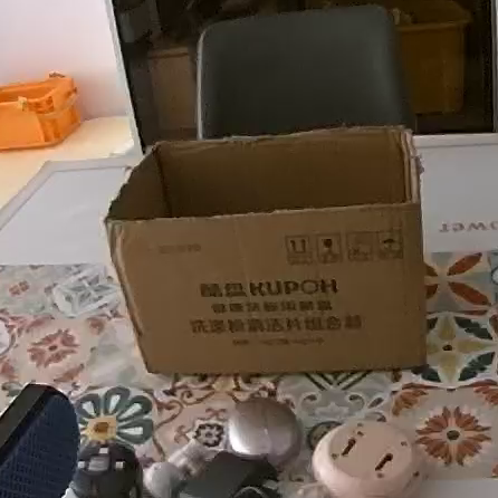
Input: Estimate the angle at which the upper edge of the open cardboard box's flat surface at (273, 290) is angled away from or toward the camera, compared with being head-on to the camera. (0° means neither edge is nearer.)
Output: 36° toward
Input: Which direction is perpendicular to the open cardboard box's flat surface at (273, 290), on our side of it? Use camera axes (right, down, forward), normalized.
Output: [-0.14, 0.53, -0.83]
